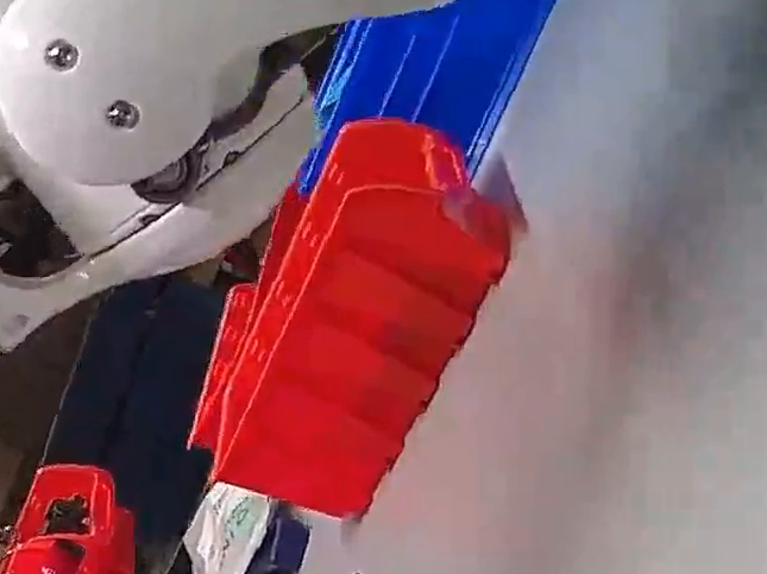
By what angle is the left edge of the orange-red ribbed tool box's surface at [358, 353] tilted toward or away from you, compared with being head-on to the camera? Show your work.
Normal (right, down, forward): [0.13, 0.39, -0.91]
Result: toward me by 7°

